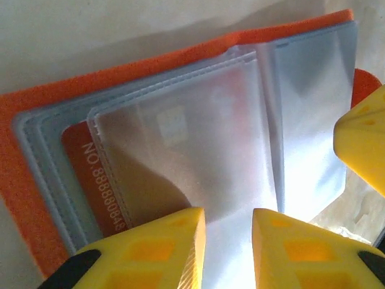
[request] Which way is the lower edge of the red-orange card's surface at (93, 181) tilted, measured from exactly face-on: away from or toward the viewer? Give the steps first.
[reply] Normal (right, down, forward): x=0.42, y=0.32, z=-0.85
Result: away from the viewer
